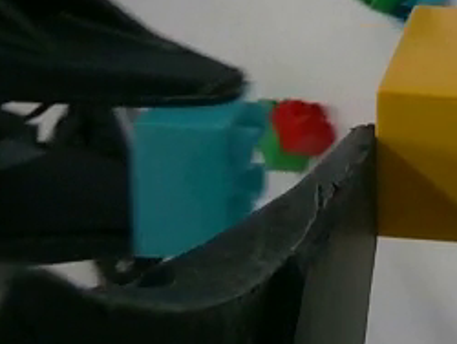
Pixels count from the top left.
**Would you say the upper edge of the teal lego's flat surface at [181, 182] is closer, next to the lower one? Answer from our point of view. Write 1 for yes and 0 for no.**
1

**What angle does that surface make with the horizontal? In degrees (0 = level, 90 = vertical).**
49°

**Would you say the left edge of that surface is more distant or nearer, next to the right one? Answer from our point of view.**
more distant

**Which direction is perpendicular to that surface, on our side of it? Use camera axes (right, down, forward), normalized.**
x=-0.17, y=0.42, z=-0.89

